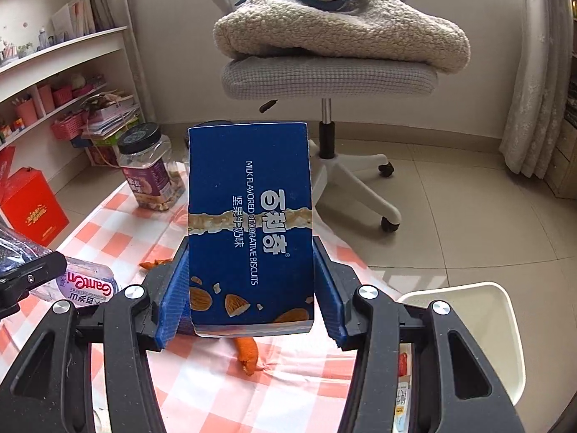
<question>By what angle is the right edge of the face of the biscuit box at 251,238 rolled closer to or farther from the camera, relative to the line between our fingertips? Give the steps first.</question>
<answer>Normal (right, down, forward): x=0.11, y=-0.01, z=-0.99
Line between the fingertips: x=0.99, y=-0.01, z=0.14
Result: 2° closer to the camera.</answer>
